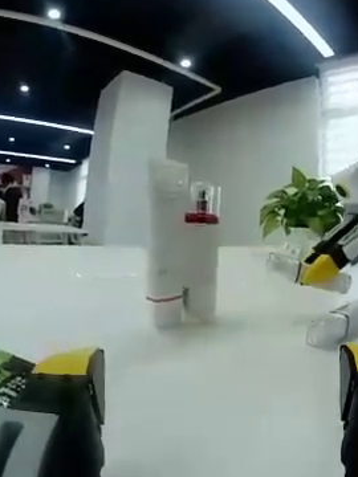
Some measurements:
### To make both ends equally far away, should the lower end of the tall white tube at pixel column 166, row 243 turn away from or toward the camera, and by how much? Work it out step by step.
Ends: lower column 164, row 327; upper column 171, row 160
Axis, upper to lower (right, down, forward): x=-0.05, y=1.00, z=0.05
Result: Turn it 4 deg toward the camera

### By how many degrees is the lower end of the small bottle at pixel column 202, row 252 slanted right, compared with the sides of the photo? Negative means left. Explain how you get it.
Ends: lower column 201, row 322; upper column 203, row 182
Result: -1

